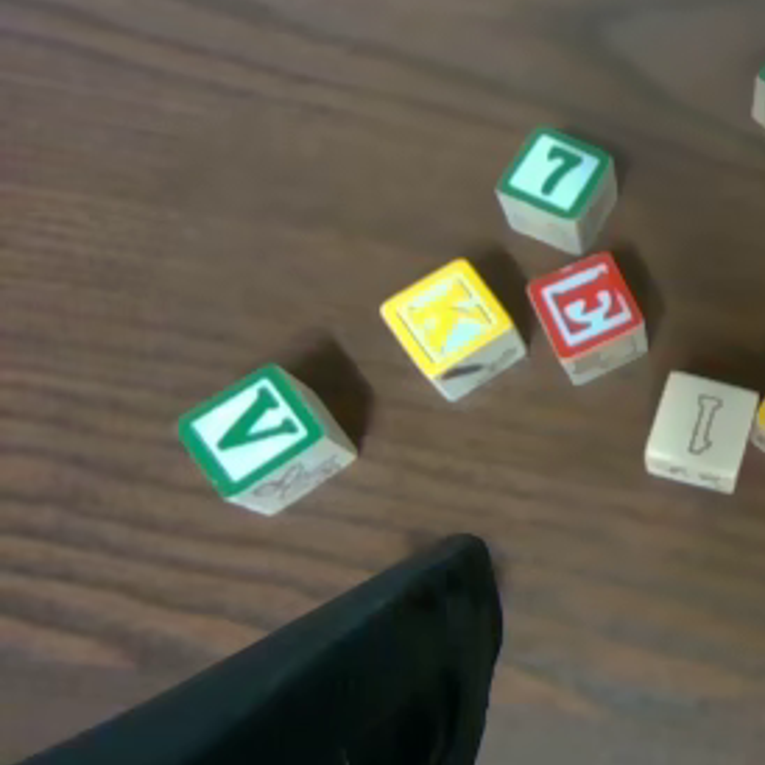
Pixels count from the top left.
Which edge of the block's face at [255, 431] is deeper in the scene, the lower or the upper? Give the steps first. Normal (right, down, forward): (-0.27, -0.28, -0.92)
Result: the upper edge
